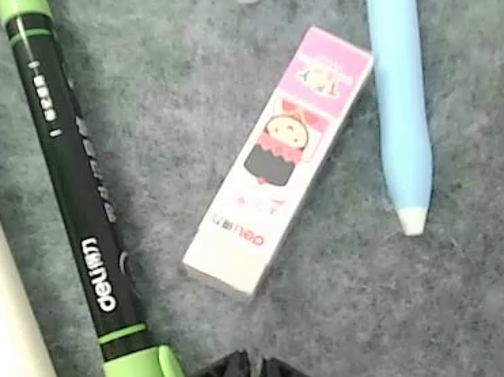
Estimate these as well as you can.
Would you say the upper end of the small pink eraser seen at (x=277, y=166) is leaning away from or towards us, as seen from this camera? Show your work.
Ends: upper (x=347, y=39); lower (x=211, y=284)
Axis, lower to upper (right, down, forward): x=0.48, y=-0.84, z=0.25
Result: away
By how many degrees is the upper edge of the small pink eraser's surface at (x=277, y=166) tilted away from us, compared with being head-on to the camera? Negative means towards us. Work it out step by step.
Normal (right, down, forward): x=0.02, y=-0.27, z=-0.96
Result: 18
